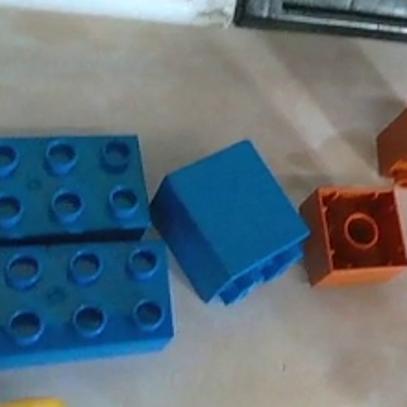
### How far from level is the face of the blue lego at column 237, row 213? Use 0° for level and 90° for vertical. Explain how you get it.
Normal (right, down, forward): [0.25, -0.36, -0.90]
Up: [0.24, -0.36, -0.90]
Result: 1 degree

